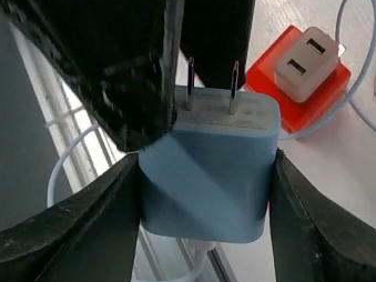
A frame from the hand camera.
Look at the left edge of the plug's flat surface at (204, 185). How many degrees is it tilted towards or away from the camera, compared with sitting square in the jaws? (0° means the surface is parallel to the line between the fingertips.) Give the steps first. Normal (right, down, forward): (-0.10, 0.49, -0.87)
Line between the fingertips: (1.00, 0.00, -0.09)
Result: Away from the camera by 1 degree
